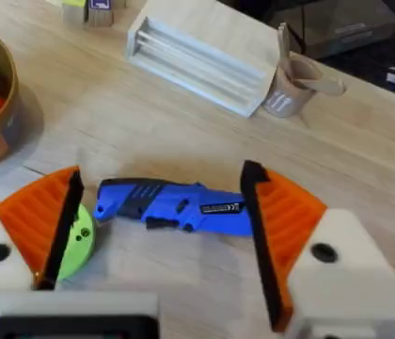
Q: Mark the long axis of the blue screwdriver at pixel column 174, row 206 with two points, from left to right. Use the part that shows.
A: column 96, row 195 and column 254, row 218
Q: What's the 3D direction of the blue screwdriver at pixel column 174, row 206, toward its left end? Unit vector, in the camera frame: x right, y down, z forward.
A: (-0.99, -0.14, -0.09)
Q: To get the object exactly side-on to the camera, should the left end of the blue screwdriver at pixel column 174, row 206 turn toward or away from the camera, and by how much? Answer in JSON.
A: {"turn": "away", "degrees": 2}
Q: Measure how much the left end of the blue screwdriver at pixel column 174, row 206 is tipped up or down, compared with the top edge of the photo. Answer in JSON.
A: {"direction": "up", "degrees": 8}
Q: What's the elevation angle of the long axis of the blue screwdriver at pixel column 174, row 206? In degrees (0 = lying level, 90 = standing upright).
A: 9°
